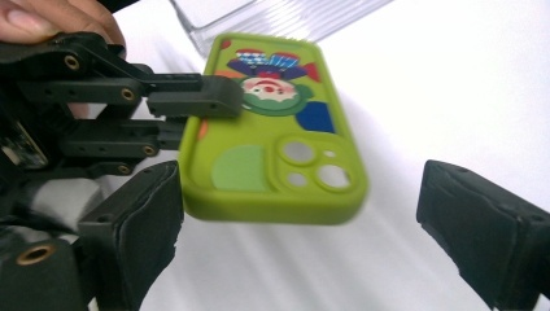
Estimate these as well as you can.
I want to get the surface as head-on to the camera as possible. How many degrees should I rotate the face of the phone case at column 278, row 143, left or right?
Turn it left by 8°.
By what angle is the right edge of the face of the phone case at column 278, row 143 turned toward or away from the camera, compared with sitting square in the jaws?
Away by 5°.
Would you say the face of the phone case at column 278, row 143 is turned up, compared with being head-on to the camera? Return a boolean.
True
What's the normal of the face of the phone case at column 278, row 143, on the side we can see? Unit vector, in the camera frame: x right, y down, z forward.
x=0.09, y=-0.69, z=-0.72
